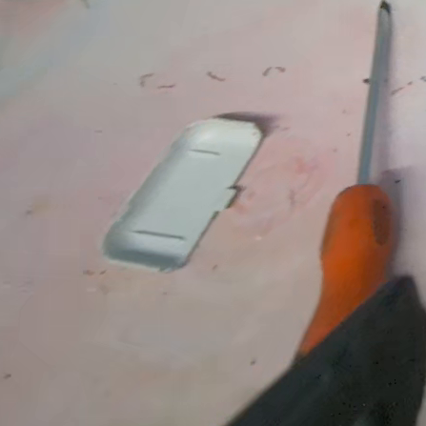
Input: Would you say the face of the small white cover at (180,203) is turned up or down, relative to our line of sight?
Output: Up.
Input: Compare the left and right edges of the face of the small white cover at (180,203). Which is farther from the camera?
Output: Left.
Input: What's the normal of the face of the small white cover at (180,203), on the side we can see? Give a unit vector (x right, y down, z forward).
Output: [-0.49, -0.41, -0.77]
